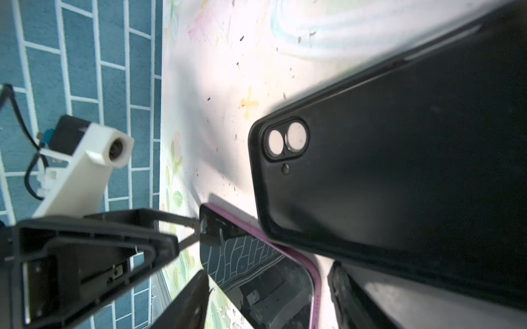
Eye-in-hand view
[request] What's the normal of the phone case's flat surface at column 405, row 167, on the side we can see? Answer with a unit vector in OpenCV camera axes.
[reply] (-0.77, 0.02, -0.64)
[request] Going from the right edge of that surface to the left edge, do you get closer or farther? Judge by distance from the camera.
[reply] farther
